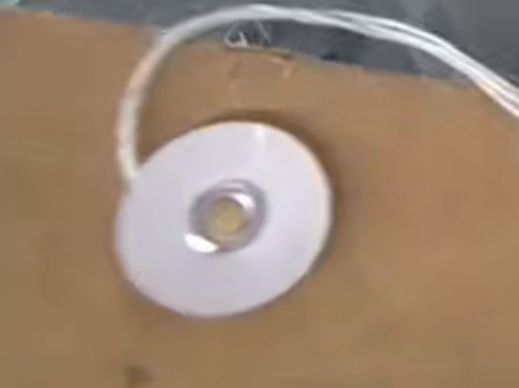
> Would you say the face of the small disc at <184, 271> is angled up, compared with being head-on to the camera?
Yep
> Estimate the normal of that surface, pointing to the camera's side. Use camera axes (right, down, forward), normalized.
x=0.03, y=-0.31, z=-0.95
